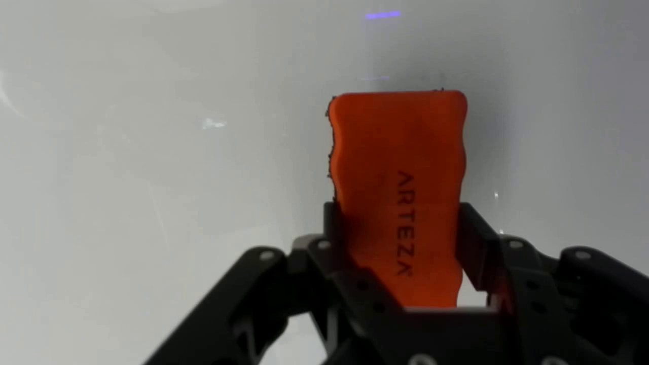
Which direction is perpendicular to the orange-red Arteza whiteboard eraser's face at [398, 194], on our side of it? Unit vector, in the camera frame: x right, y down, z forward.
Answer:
x=0.01, y=0.19, z=-0.98
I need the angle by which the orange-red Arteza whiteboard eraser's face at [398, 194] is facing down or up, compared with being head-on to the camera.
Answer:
13 deg down
